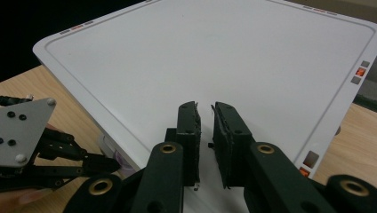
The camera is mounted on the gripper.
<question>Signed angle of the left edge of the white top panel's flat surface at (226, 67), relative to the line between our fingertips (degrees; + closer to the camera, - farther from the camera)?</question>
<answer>-2</answer>
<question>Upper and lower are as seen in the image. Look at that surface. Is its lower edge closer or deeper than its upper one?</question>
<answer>Closer.</answer>
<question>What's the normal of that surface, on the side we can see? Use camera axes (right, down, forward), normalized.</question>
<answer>x=-0.03, y=-0.67, z=-0.74</answer>
